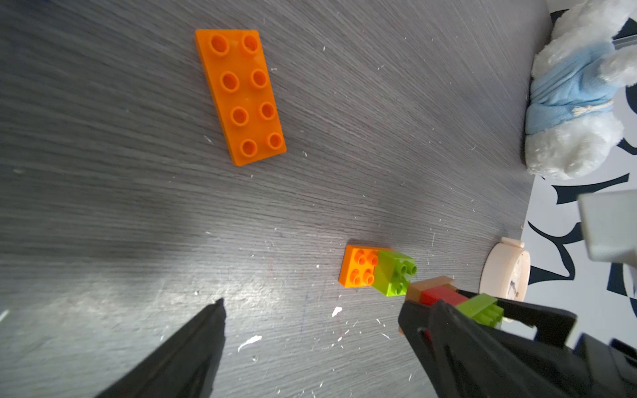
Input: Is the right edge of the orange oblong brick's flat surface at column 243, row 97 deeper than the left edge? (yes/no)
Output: yes
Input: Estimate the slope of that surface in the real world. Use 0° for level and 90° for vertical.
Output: 2 degrees
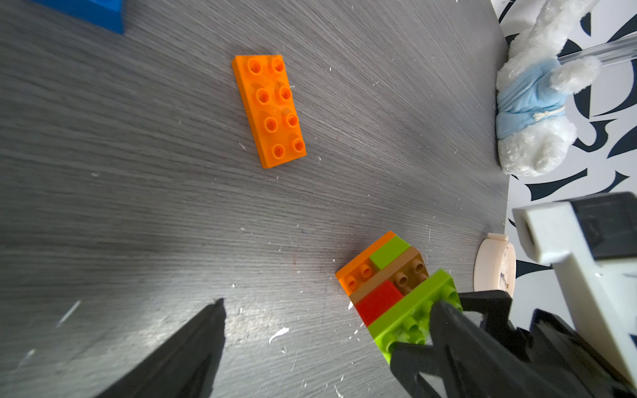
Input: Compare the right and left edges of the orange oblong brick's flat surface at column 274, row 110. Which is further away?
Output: right
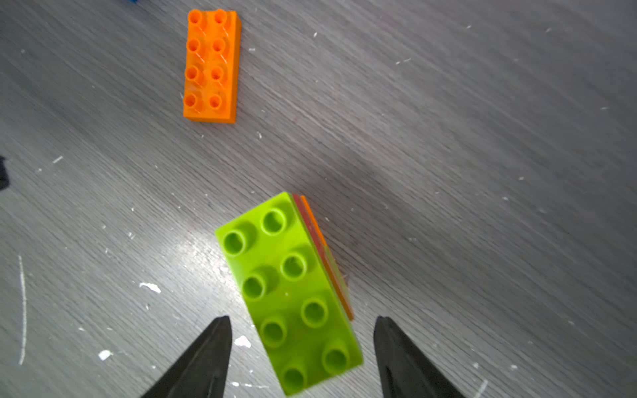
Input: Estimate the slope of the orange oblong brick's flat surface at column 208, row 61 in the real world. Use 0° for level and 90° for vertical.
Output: 1 degree
